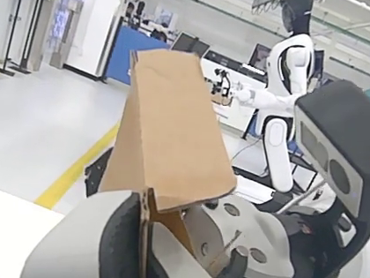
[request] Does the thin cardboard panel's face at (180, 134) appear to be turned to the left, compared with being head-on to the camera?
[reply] Nope.
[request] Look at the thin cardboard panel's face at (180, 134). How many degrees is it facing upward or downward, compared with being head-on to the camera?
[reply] 44 degrees up.
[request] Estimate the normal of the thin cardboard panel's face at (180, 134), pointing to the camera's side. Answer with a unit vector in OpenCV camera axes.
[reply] x=0.21, y=-0.68, z=-0.70
